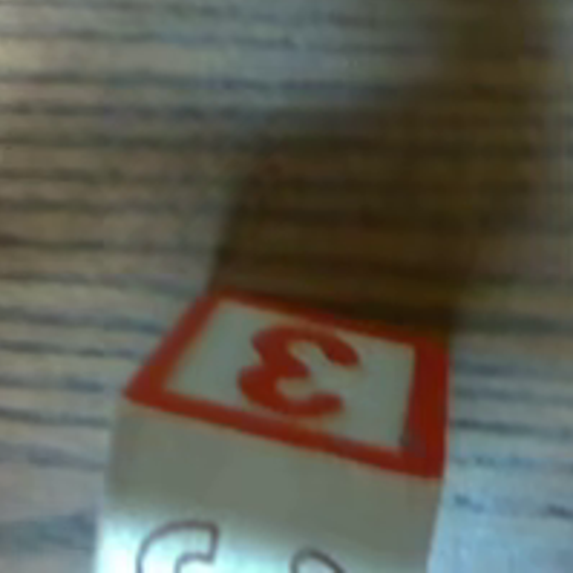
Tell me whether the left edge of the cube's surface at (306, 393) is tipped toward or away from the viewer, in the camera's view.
toward the viewer
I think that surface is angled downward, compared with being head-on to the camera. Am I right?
nope
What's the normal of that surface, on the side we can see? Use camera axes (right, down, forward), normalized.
(0.19, -0.91, -0.37)
